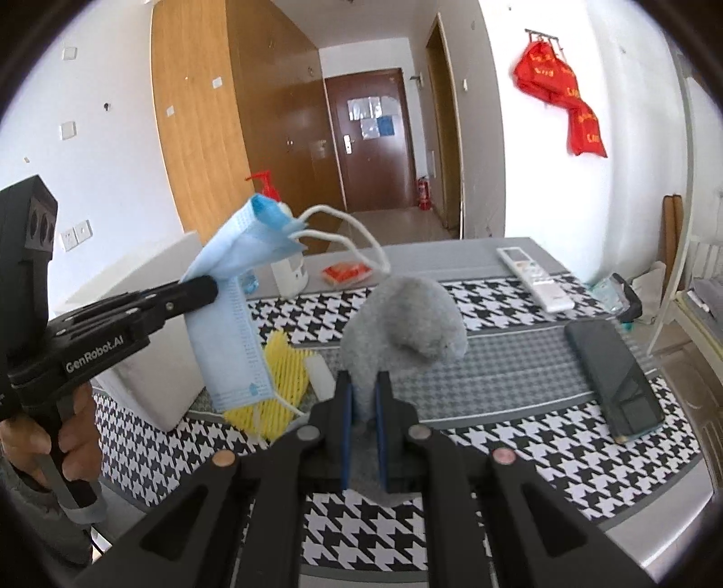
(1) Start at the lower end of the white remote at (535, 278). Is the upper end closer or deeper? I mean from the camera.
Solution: Deeper.
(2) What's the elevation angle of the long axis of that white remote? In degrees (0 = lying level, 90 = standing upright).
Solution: 0 deg.
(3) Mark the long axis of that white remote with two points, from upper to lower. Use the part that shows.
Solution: (500, 244) and (567, 314)
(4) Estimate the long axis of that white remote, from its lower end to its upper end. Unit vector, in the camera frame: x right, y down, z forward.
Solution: [0.03, -0.51, 0.86]
